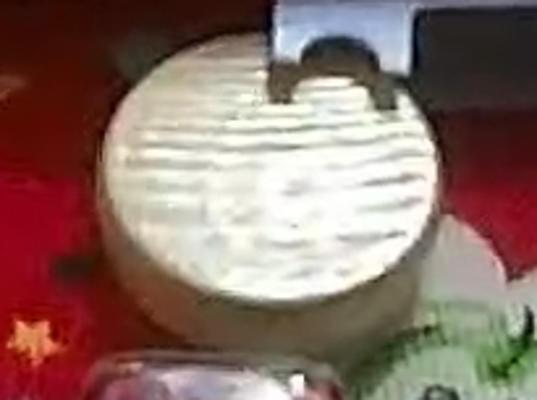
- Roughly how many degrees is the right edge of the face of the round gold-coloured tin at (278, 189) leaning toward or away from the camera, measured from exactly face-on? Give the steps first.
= Normal (right, down, forward): [0.07, -0.55, -0.83]
Result: away from the camera by 5°
